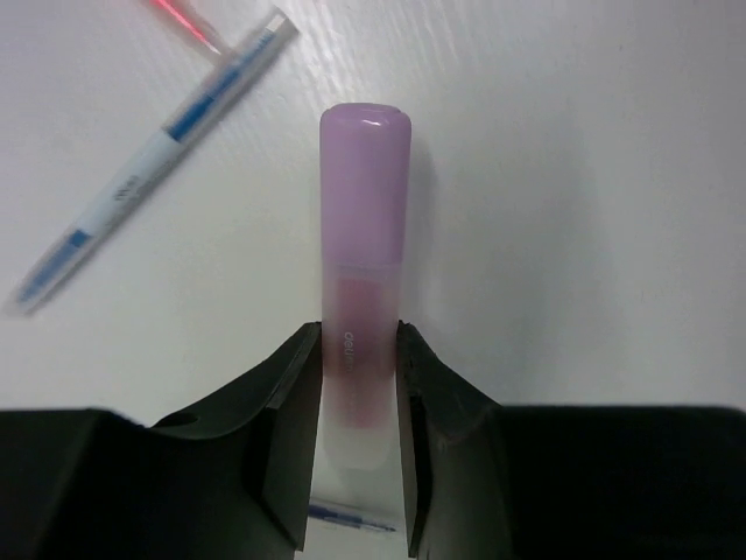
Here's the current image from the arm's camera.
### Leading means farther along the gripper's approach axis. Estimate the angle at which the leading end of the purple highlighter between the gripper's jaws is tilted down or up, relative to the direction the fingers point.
63 deg up.

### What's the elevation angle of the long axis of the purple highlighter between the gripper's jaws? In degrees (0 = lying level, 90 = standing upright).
4 deg.

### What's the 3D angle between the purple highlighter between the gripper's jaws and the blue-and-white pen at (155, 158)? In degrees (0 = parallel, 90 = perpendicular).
47 deg.

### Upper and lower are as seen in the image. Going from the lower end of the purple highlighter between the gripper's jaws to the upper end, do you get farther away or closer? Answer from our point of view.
Closer.

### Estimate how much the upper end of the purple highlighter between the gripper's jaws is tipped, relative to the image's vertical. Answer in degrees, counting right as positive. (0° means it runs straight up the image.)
1

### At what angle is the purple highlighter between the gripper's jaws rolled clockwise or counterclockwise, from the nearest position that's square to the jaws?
3 deg clockwise.

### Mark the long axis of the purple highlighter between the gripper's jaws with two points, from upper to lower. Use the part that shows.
(364, 103) and (356, 467)

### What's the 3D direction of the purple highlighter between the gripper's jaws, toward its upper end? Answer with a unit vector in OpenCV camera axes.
[0.03, -0.92, -0.38]

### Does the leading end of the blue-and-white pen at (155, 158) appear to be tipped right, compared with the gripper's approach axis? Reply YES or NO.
YES

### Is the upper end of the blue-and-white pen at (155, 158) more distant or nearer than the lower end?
Nearer.

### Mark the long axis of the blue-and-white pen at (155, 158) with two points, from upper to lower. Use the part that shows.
(288, 19) and (10, 312)

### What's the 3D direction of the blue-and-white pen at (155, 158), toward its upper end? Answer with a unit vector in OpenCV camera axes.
[0.76, -0.61, -0.24]

